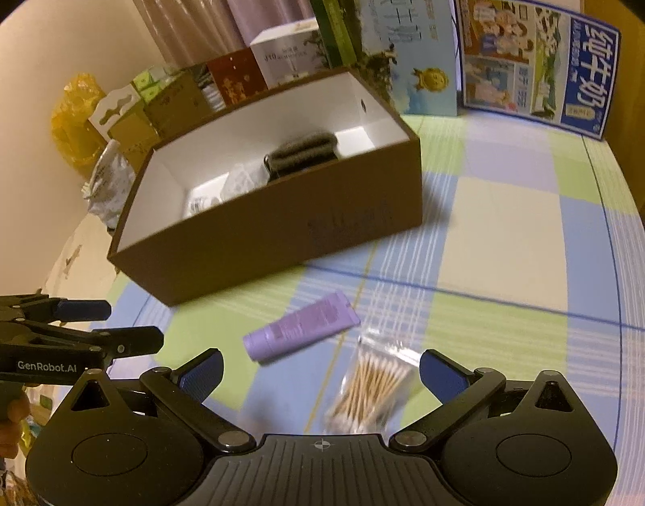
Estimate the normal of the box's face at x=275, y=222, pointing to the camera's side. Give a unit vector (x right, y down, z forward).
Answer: [0.19, 0.76, -0.62]
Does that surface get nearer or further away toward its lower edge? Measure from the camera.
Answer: Further away
